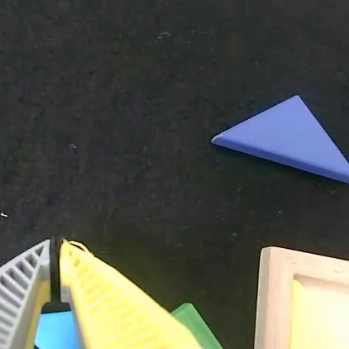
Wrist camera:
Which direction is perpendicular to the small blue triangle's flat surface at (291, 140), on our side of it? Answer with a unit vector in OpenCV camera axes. x=0.22, y=-0.24, z=-0.94
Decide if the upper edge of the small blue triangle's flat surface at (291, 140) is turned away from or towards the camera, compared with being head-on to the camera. away
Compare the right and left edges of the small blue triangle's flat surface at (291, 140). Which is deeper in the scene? right
